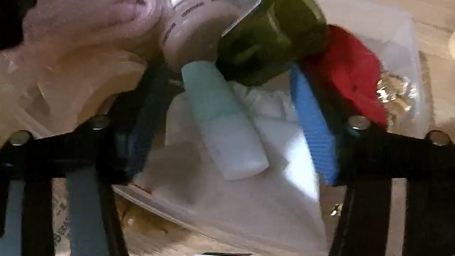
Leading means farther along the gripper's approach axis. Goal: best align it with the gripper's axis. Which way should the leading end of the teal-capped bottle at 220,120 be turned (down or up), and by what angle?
Turn it 23° down.
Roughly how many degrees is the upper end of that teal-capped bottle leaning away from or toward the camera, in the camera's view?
27° away.
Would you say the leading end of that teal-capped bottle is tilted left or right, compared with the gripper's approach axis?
Left.
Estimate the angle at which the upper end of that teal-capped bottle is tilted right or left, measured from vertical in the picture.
26° left.
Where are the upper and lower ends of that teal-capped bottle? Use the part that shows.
193,61 and 250,178
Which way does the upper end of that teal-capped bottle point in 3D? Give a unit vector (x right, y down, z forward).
x=-0.40, y=-0.82, z=0.41
